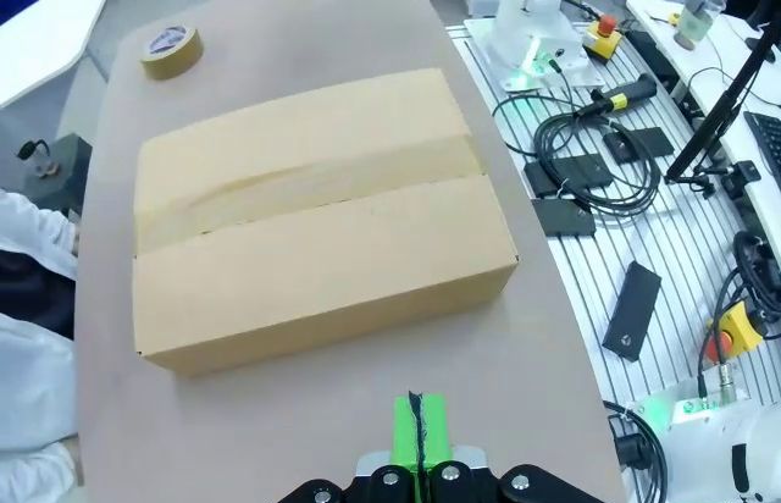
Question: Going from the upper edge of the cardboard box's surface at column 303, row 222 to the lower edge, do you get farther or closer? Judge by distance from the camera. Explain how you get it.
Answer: Normal (right, down, forward): [-0.01, -0.41, -0.91]
Result: Closer

